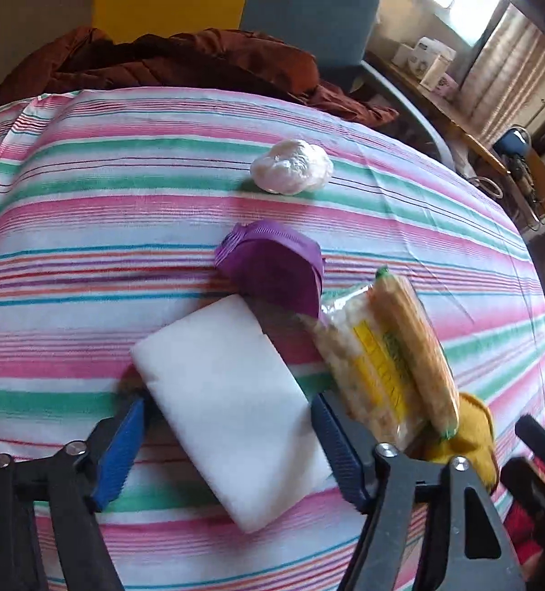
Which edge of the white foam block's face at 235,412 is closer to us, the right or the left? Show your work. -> Normal (right, down, forward): (0.32, -0.39, -0.86)
Result: Left.
